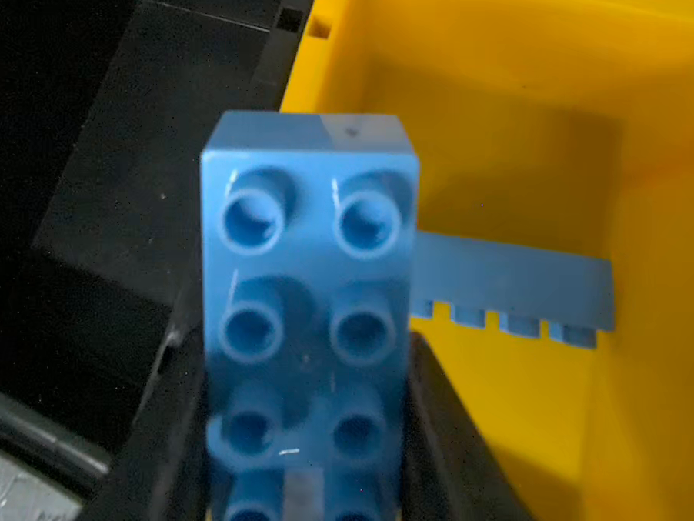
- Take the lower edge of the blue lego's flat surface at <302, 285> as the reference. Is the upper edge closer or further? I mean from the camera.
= closer
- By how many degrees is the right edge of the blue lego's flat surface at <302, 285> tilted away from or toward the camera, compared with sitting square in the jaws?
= toward by 2°
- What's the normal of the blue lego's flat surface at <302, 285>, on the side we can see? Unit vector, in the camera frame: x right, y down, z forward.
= (0.04, 0.41, -0.91)
